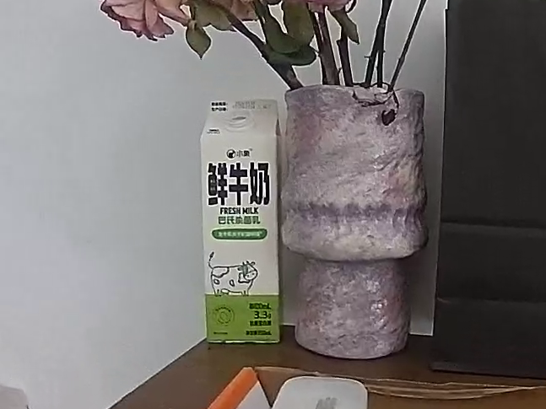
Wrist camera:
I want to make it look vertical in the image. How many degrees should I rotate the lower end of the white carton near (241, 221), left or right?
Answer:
Turn it left by 2°.
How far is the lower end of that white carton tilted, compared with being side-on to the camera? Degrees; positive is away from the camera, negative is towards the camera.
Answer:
6
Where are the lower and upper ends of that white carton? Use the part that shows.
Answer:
(246, 343) and (239, 100)
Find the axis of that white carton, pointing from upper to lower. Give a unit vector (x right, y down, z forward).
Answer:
(0.02, 1.00, 0.08)
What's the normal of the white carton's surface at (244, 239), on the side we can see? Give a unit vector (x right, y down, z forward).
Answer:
(-0.11, 0.08, -0.99)
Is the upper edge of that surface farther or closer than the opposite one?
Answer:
Closer.
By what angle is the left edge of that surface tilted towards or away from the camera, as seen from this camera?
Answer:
Away from the camera by 9°.
